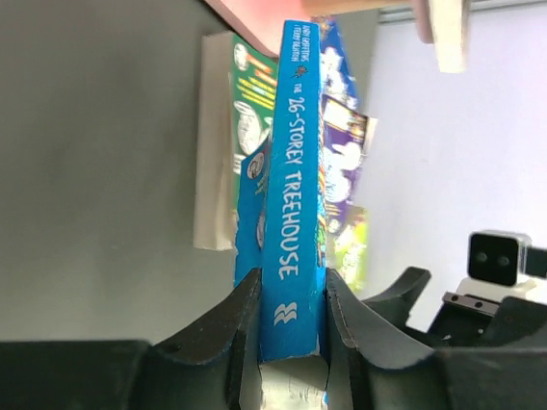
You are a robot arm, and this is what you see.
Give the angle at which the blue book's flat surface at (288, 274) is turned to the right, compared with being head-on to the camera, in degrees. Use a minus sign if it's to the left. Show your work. Normal (right, down, forward): (-0.27, -0.54, -0.80)
Result: -15
